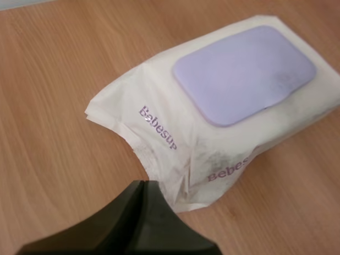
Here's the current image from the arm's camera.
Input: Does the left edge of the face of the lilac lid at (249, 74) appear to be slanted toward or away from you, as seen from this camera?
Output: toward
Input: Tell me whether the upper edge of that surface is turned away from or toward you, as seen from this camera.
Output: away
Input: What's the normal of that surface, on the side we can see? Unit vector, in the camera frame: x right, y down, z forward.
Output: x=0.13, y=-0.39, z=-0.91
